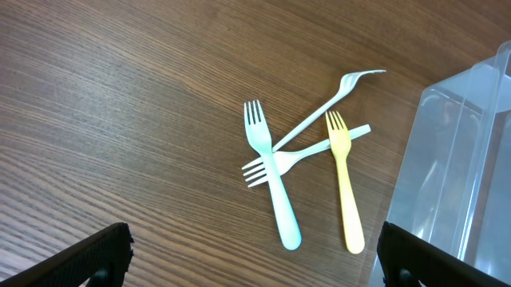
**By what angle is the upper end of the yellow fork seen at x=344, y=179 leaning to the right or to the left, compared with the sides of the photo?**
to the left by 8 deg

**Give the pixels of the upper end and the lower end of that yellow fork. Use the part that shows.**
x=334, y=110 and x=355, y=253

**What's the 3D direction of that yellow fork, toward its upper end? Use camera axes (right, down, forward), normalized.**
[-0.12, -0.99, 0.08]

